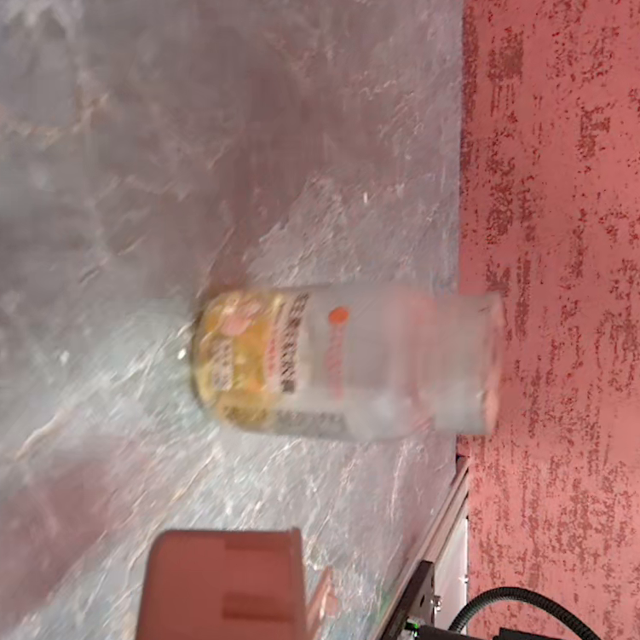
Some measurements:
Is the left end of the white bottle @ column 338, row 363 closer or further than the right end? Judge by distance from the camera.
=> further
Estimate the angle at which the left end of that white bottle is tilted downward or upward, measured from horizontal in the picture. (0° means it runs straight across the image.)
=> up by 2°
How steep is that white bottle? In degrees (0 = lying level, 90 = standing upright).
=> 83°
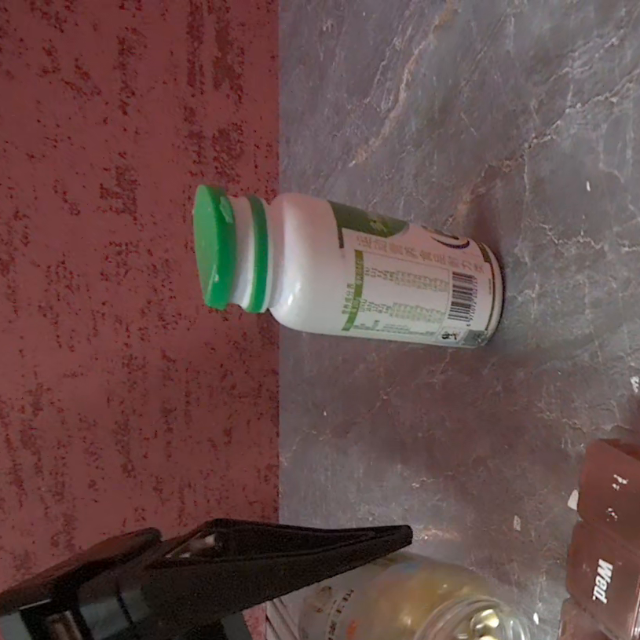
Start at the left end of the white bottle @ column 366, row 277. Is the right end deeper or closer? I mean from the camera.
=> deeper
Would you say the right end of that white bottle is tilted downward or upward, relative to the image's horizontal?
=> down
